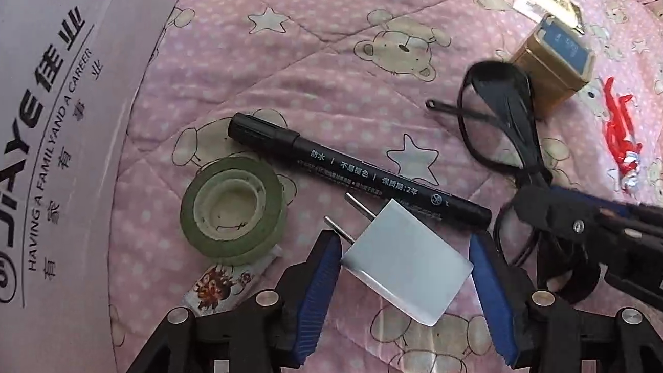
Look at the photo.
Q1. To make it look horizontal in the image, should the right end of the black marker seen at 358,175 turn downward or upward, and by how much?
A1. turn it up by 21°

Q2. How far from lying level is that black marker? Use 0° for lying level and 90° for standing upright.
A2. 1°

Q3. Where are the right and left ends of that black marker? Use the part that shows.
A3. 489,224 and 229,122

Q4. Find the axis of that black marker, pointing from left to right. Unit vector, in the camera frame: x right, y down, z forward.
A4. (0.93, 0.36, -0.05)

